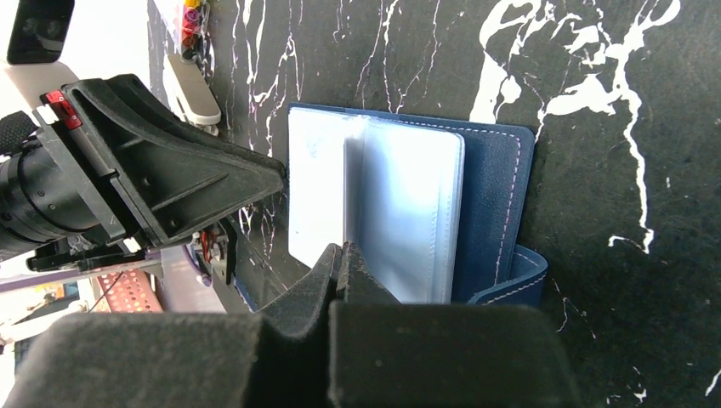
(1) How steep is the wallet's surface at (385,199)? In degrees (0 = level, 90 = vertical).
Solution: 3 degrees.
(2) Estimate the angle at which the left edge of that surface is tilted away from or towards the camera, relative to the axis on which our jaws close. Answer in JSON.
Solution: {"direction": "away", "degrees": 55}
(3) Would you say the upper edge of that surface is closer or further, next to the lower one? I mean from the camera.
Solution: Closer.
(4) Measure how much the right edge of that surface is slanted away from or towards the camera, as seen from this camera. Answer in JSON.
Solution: {"direction": "towards", "degrees": 50}
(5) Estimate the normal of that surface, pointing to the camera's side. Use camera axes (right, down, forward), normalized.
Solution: x=-0.81, y=0.11, z=-0.58
